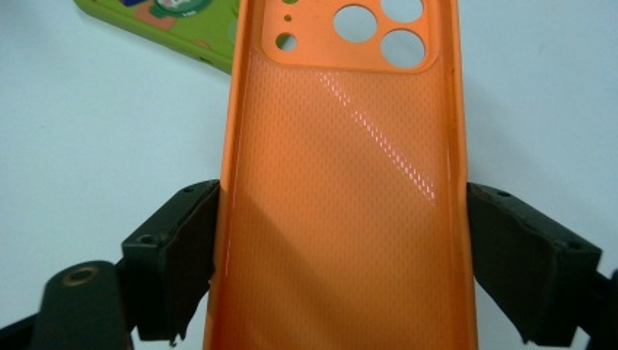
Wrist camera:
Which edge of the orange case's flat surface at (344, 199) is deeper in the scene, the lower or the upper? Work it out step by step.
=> Normal (right, down, forward): (0.02, -0.23, -0.97)
Result: Upper
